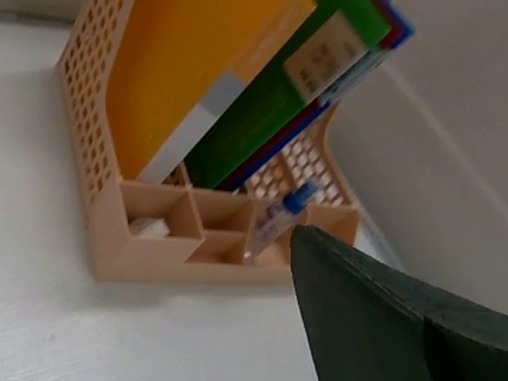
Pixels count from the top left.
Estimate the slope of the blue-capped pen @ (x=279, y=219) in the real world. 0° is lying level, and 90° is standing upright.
88 deg
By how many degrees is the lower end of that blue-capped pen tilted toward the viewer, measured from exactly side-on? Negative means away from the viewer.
-40
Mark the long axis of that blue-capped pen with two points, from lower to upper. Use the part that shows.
(x=244, y=257) and (x=314, y=181)
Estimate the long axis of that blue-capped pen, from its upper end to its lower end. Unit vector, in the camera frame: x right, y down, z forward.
(-0.48, 0.60, 0.63)
